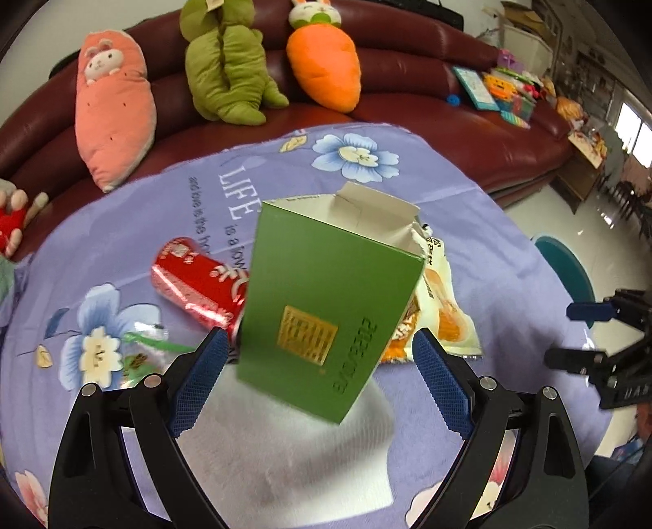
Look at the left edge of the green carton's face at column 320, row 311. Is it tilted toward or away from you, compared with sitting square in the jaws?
Away from me.
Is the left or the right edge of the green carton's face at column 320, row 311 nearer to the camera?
The right edge.
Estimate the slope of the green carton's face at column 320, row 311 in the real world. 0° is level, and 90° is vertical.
54 degrees.
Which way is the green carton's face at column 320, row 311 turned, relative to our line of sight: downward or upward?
Downward.
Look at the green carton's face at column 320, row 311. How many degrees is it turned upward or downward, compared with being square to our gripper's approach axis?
Downward by 2 degrees.
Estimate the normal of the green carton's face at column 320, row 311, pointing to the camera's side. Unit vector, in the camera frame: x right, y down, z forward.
[-0.28, 0.27, -0.92]
